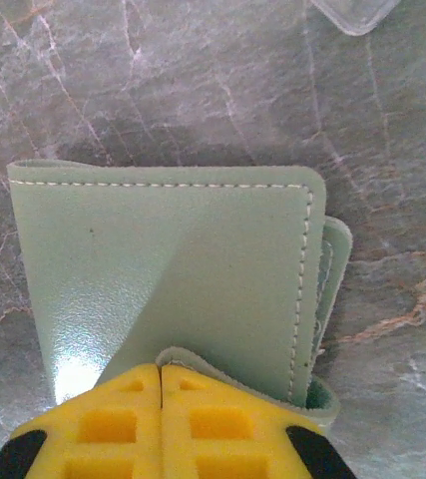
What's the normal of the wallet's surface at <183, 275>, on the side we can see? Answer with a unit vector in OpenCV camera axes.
(-0.18, 0.38, -0.91)
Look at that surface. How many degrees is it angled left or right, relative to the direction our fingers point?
17° left
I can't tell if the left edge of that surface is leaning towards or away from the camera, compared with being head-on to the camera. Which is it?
away
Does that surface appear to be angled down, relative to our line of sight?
yes
